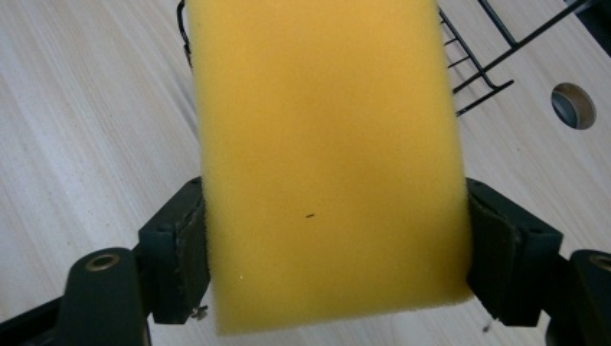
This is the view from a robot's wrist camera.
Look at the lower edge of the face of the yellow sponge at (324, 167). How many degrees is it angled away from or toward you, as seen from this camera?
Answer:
toward by 4°
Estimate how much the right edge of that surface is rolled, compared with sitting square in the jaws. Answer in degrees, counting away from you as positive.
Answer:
2
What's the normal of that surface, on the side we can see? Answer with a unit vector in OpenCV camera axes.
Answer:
[0.04, -0.05, -1.00]
